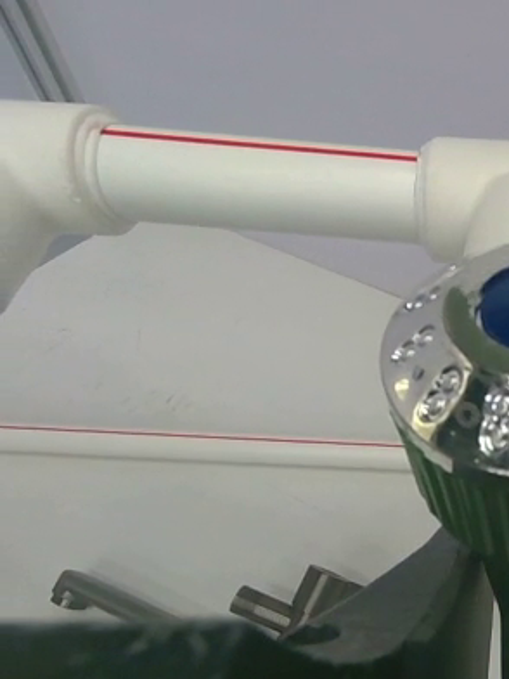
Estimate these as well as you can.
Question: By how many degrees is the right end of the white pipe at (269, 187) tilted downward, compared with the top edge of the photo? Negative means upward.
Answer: 5

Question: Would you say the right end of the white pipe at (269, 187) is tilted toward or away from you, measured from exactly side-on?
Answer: toward

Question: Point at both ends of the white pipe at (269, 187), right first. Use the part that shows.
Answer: (418, 201) and (94, 171)

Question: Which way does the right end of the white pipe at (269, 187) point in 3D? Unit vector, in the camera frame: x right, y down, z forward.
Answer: x=0.93, y=0.06, z=-0.36

